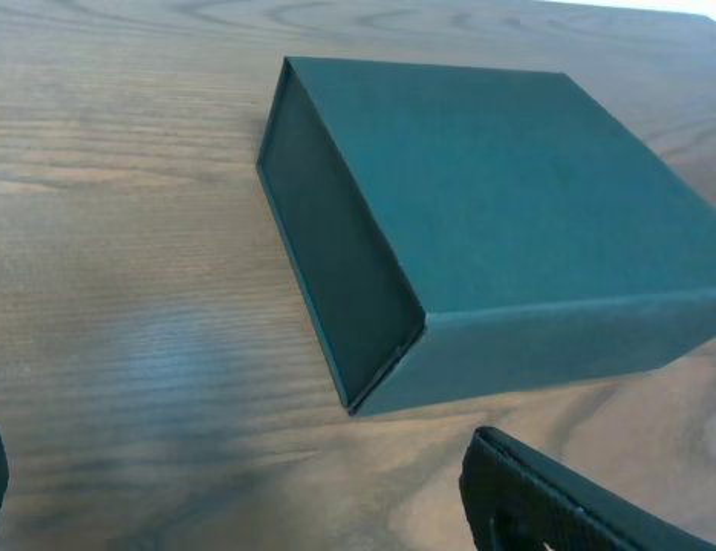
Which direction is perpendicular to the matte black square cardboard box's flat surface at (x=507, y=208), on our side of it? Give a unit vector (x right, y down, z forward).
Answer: [0.36, -0.61, -0.71]
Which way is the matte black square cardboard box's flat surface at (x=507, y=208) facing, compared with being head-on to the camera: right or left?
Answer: right
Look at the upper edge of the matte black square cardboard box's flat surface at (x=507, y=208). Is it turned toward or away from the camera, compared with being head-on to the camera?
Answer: away
